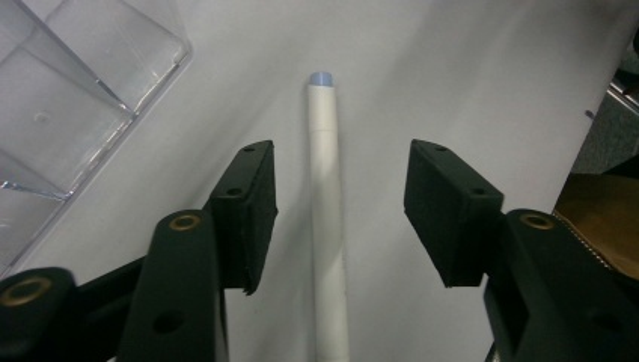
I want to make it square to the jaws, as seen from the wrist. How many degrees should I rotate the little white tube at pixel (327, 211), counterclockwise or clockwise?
turn it 3° clockwise

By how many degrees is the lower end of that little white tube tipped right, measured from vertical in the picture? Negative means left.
3

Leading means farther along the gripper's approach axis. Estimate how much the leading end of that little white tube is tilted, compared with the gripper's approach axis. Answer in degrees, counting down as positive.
-65

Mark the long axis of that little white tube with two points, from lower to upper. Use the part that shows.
(334, 361) and (320, 72)

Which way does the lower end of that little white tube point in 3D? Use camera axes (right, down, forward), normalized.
x=0.04, y=0.99, z=-0.13

